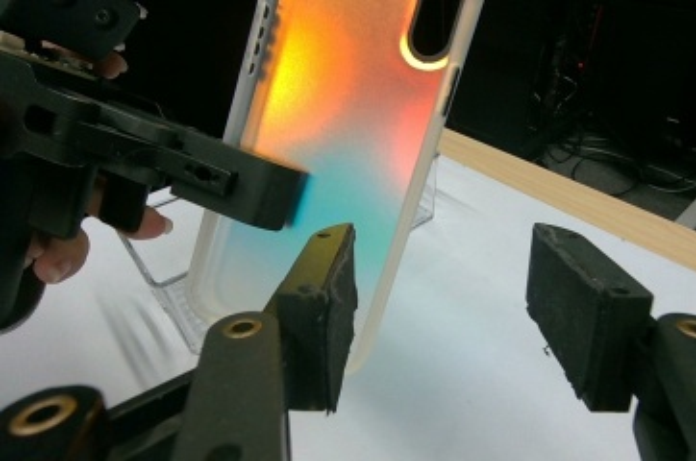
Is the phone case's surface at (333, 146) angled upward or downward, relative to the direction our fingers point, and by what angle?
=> Upward by 12°.
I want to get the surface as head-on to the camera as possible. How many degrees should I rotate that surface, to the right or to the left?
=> Turn it to the right by 26°.
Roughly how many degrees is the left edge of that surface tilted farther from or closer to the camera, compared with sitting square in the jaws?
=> Farther from the camera by 16°.
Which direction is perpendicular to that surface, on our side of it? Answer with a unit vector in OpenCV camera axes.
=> (-0.40, 0.10, -0.91)
